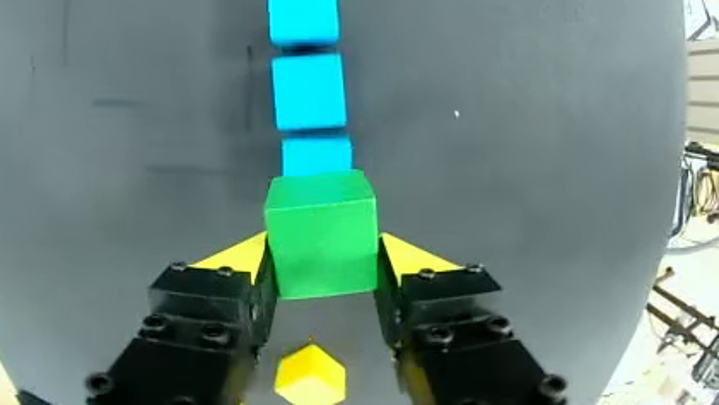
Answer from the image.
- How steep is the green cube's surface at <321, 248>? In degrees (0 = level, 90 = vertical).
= 4 degrees
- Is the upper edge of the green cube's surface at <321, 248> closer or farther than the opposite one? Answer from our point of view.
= closer
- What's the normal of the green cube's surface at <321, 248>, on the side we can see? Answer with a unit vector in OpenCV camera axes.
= [0.11, 0.35, -0.93]
